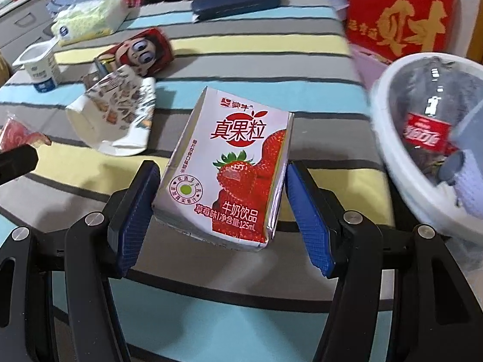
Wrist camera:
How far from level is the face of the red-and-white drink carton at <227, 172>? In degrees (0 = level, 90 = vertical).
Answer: 18°
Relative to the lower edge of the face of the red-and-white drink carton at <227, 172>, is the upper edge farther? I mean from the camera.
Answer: yes
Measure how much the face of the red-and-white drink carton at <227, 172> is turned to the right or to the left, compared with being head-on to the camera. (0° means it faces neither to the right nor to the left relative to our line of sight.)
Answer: 6° right
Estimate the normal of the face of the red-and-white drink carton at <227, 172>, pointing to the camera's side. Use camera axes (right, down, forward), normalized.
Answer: x=0.15, y=-0.35, z=-0.93
